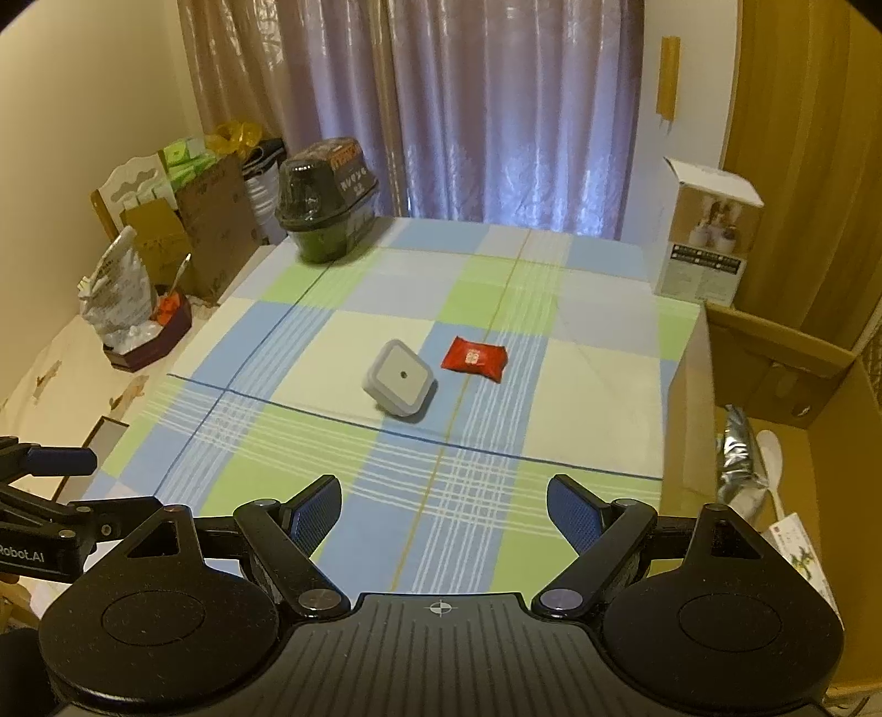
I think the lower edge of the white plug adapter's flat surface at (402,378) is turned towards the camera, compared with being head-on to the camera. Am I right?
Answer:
yes
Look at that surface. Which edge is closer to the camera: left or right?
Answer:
the left edge
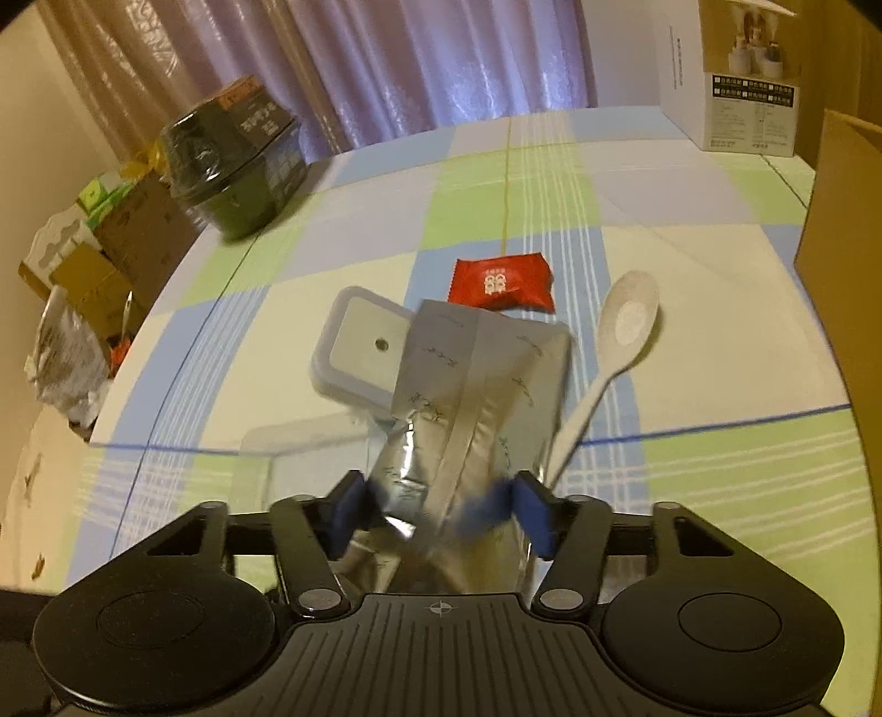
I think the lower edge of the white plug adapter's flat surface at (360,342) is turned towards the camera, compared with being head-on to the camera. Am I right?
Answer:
yes
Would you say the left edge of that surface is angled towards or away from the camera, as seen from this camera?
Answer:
towards the camera
